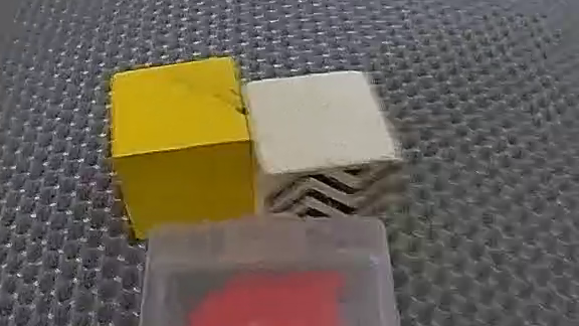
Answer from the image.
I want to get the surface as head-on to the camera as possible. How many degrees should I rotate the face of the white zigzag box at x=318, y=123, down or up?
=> turn it 43 degrees down
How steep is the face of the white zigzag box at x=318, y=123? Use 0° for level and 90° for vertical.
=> 2 degrees
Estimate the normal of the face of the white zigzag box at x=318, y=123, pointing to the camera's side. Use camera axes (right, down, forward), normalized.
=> [-0.01, -0.63, -0.78]
